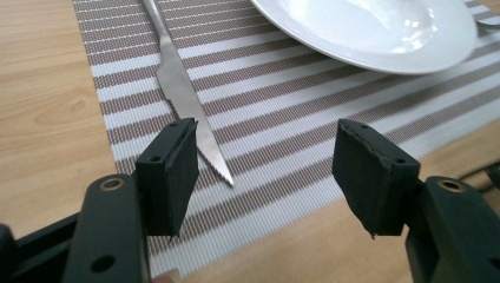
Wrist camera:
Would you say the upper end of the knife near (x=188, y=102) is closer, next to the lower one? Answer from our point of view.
no
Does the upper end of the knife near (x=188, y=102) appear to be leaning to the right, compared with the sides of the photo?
no
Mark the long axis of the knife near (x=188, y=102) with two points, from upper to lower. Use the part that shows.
(x=144, y=0) and (x=226, y=190)
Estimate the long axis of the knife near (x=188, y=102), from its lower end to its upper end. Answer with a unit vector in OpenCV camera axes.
(-0.42, -0.81, 0.41)
